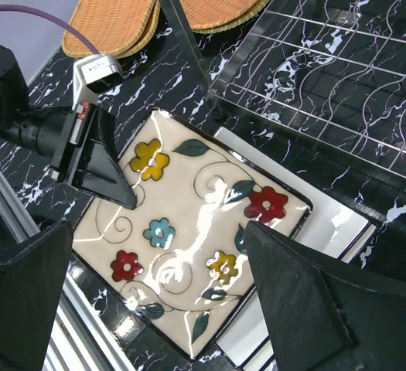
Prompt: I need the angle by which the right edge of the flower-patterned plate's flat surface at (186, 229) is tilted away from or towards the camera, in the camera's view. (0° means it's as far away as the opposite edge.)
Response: Towards the camera by 10 degrees.

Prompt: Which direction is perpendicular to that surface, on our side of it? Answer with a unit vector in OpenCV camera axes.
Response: x=-0.12, y=-0.07, z=-0.99

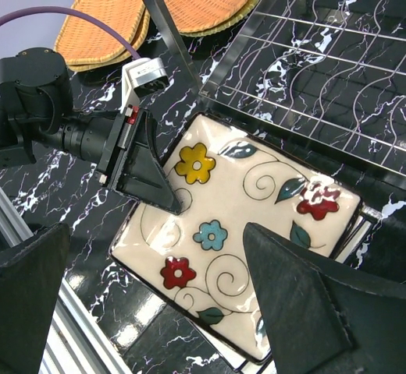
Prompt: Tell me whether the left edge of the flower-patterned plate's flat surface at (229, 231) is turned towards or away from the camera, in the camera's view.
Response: Away from the camera.

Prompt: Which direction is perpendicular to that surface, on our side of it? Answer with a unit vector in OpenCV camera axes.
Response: x=-0.27, y=-0.24, z=-0.93

